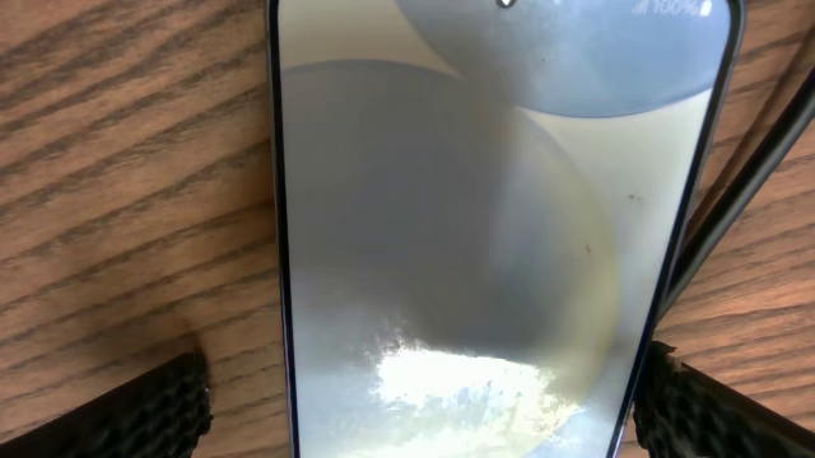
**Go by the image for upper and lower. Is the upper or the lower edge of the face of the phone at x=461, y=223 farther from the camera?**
lower

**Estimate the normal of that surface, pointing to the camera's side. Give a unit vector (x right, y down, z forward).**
x=-0.01, y=0.35, z=-0.94

